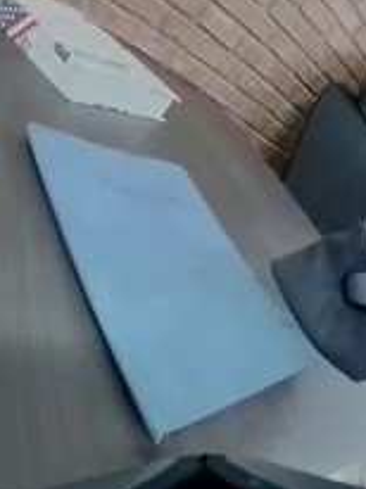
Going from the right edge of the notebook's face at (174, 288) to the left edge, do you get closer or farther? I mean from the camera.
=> Closer.
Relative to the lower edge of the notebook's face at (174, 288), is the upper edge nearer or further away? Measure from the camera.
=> Further away.
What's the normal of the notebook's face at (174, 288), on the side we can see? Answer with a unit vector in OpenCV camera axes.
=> [0.58, -0.65, -0.49]
